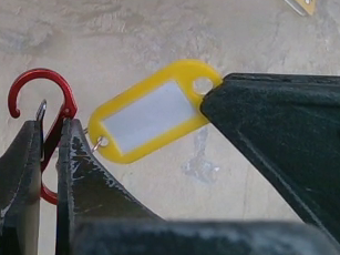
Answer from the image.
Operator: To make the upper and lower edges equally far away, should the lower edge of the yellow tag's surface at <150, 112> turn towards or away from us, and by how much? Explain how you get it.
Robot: Normal (right, down, forward): (-0.14, 0.30, -0.94)
Result: turn it 16 degrees towards us
